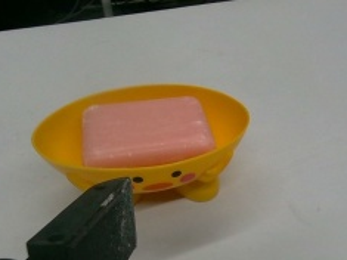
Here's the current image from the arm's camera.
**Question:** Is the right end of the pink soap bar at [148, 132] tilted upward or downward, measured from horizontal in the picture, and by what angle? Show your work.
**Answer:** Ends: right [213, 126]; left [79, 138]
Result: up by 5°

